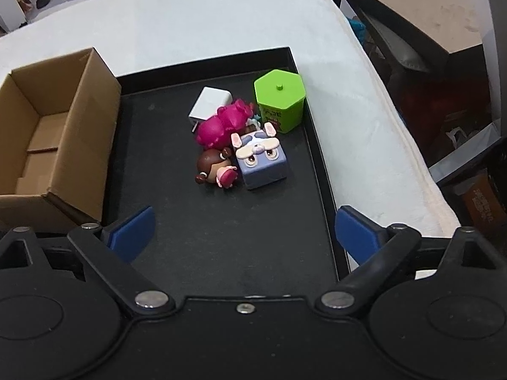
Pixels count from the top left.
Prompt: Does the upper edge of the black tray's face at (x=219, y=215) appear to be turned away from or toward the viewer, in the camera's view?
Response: away from the viewer

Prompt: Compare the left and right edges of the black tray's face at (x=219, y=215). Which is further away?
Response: the left edge

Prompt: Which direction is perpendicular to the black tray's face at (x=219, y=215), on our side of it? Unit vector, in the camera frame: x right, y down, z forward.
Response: [-0.09, -0.43, -0.90]

